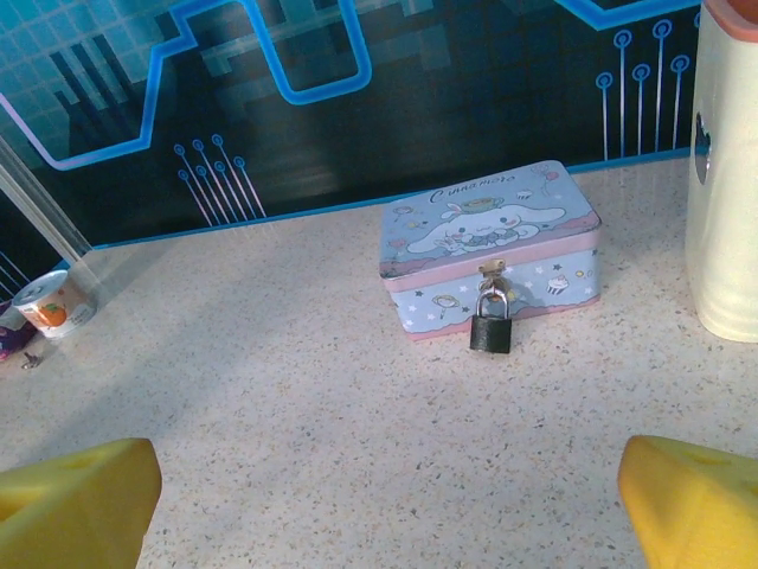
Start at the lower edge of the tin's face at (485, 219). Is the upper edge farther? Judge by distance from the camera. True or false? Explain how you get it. Normal (right, down, forward): [-0.31, -0.74, -0.60]
Result: true
